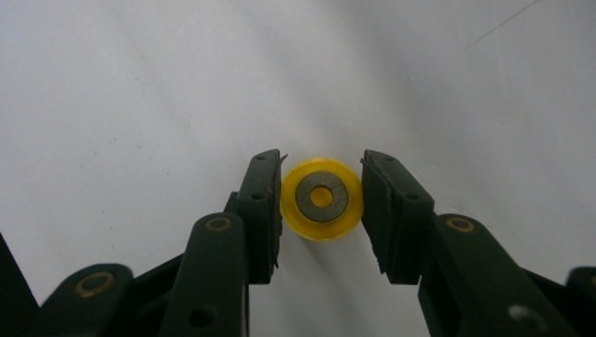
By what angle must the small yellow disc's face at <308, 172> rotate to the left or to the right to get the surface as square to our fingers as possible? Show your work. Normal (right, down, forward): [-0.02, 0.07, -1.00]
Fingers: [-0.01, -0.31, 0.95]
Result: Turn it right by 1 deg.
